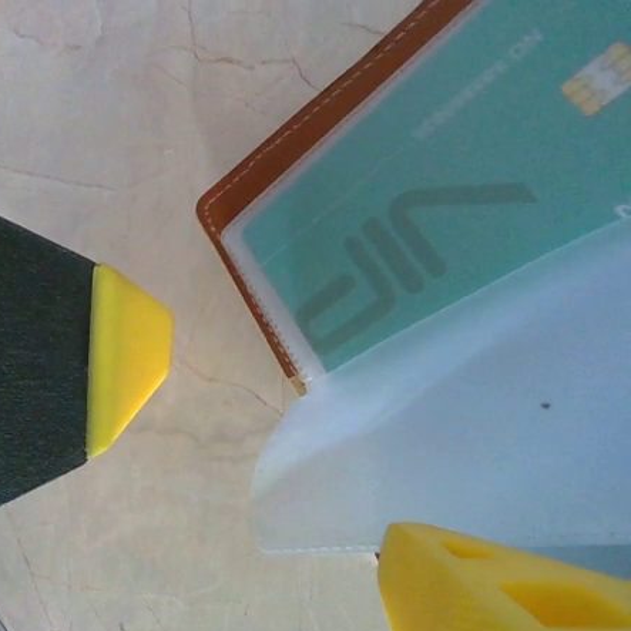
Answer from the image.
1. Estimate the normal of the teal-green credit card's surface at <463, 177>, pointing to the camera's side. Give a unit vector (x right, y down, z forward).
x=-0.32, y=-0.05, z=-0.94
